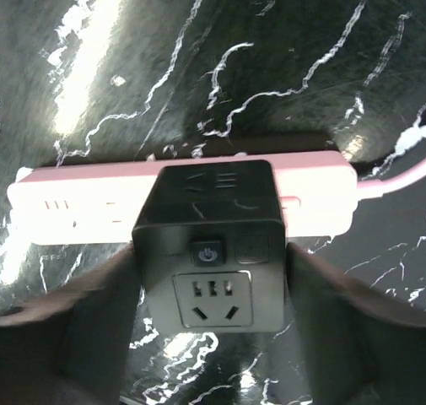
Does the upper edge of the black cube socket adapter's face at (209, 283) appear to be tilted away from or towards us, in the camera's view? towards
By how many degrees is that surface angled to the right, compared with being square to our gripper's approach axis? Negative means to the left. -6
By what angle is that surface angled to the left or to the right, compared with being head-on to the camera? 8 degrees left
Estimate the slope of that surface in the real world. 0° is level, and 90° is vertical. 7 degrees
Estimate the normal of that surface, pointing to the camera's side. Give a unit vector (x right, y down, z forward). [-0.10, 0.39, -0.92]
